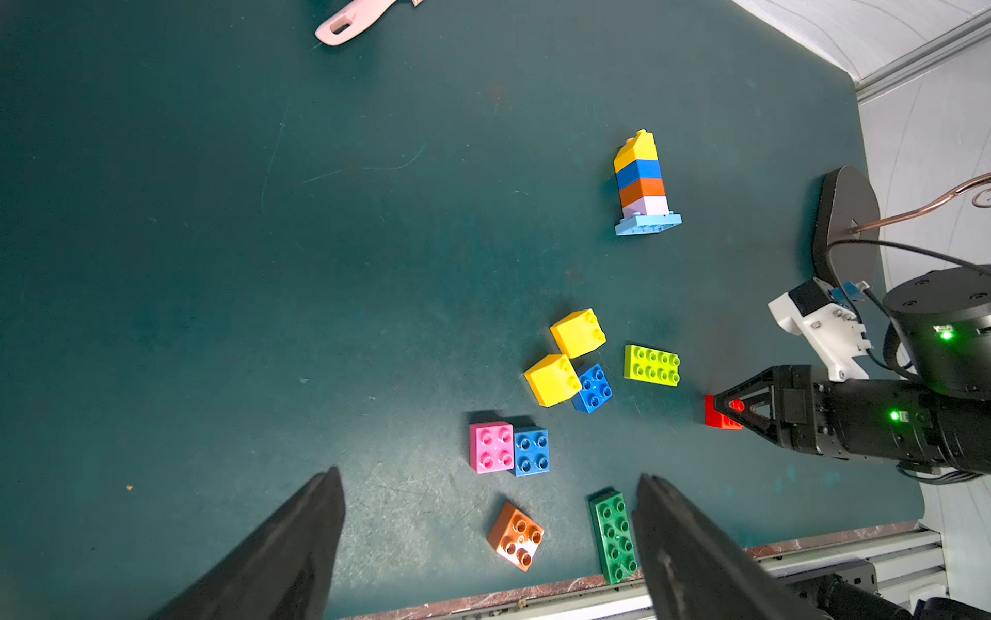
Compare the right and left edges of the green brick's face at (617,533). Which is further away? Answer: right
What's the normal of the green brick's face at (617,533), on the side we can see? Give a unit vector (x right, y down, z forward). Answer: [0.33, -0.15, -0.93]
